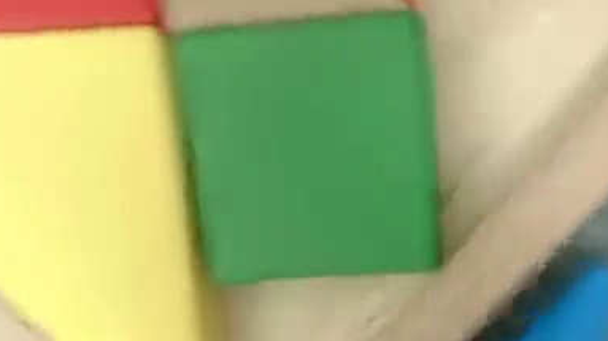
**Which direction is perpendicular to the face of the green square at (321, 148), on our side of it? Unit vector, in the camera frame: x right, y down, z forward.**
[-0.27, 0.01, -0.96]

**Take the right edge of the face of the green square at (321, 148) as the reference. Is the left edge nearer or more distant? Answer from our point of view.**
More distant.

